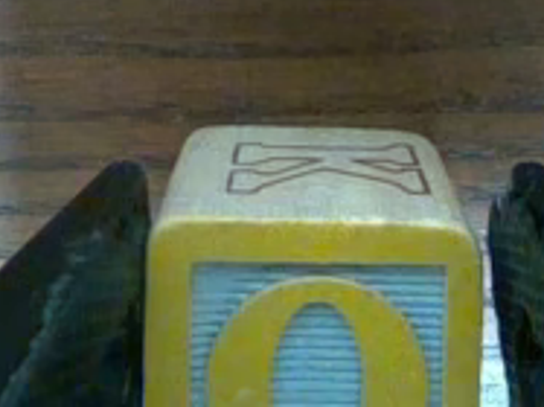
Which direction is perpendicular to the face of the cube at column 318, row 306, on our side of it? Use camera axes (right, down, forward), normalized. [-0.03, 0.30, -0.95]
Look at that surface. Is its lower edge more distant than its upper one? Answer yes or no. Yes.
